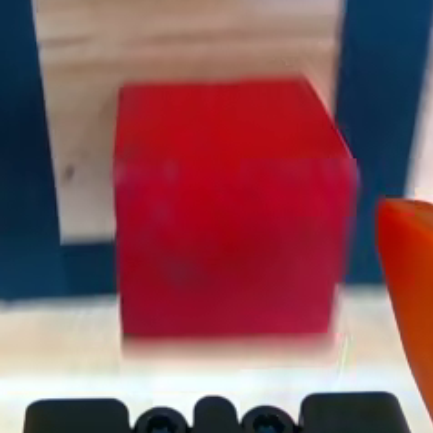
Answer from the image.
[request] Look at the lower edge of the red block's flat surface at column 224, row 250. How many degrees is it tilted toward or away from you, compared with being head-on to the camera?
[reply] away from me by 35 deg
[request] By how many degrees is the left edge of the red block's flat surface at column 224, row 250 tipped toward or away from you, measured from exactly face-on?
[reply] toward me by 6 deg
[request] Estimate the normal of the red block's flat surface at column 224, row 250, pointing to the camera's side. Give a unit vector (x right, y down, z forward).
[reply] x=0.08, y=0.53, z=-0.85
